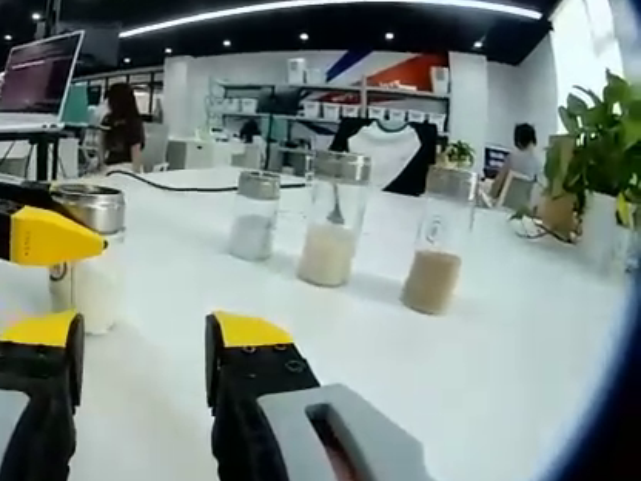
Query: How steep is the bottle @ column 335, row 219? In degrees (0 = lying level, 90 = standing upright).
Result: 89°
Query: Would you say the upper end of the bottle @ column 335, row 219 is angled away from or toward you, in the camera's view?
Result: toward
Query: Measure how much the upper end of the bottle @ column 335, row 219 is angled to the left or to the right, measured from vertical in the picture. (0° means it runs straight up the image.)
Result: 9° right
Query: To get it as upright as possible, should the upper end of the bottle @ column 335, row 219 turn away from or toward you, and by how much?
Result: 0°
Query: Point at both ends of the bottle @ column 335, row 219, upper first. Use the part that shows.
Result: column 343, row 152 and column 321, row 286
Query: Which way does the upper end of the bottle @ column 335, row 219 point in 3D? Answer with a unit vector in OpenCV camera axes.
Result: x=0.16, y=-0.95, z=-0.27
